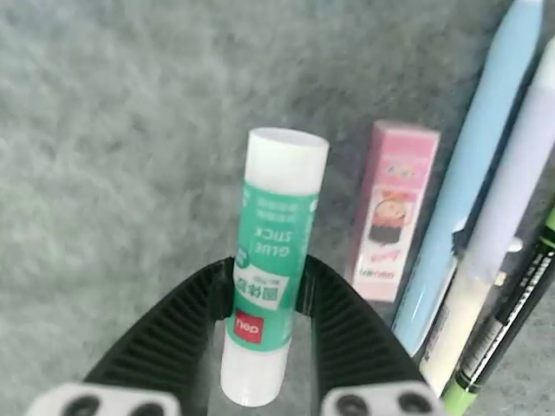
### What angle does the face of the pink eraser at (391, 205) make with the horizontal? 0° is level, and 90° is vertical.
0 degrees

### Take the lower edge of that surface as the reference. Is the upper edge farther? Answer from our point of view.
No

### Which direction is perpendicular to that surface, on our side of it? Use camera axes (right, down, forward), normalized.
(-0.06, 0.38, -0.92)

